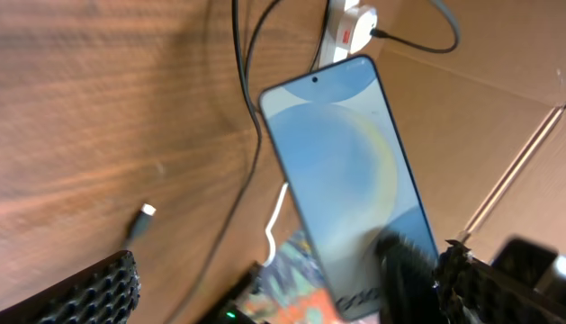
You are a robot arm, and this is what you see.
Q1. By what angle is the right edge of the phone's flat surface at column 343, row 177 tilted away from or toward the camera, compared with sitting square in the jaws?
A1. 2 degrees away from the camera.

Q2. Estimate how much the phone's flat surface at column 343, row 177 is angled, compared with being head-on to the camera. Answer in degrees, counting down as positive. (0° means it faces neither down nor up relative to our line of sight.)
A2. 7

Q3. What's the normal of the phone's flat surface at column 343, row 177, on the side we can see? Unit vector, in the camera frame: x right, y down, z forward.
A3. (0.05, 0.07, -1.00)

